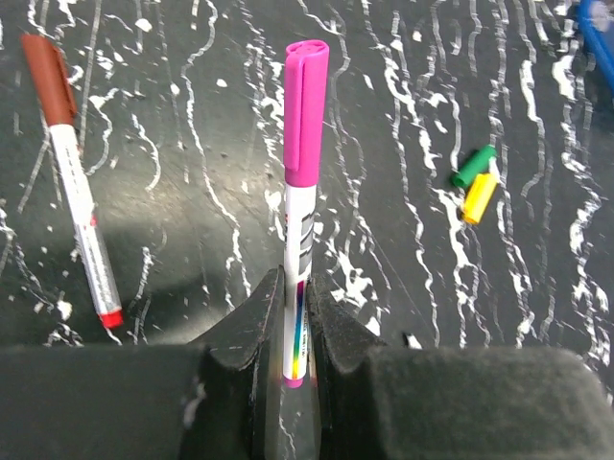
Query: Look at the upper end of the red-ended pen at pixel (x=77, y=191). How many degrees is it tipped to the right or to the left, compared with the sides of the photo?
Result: left by 14°
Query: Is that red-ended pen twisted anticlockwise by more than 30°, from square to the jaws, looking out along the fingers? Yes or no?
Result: no
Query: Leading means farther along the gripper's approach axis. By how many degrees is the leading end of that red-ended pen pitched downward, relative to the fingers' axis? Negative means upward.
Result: -46
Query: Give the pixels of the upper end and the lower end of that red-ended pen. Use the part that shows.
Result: (x=38, y=35) and (x=112, y=327)
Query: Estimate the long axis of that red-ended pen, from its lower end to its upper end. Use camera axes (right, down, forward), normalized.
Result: x=-0.19, y=-0.98, z=-0.09
